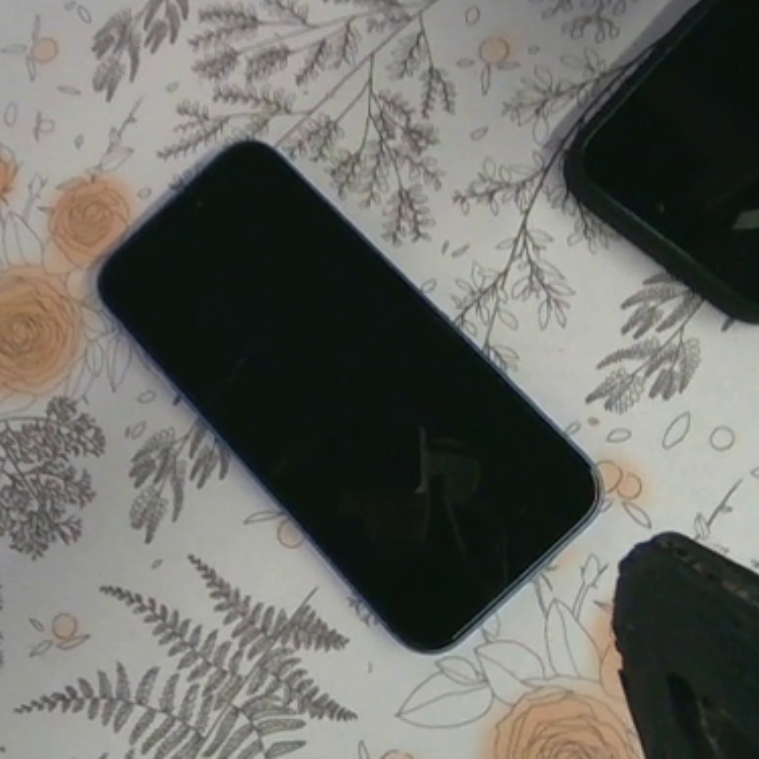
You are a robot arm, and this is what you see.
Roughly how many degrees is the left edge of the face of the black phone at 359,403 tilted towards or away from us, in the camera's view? 0°.
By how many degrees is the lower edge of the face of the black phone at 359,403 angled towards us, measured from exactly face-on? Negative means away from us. 4
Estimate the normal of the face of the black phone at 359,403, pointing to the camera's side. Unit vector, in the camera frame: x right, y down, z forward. [0.02, -0.10, -0.99]
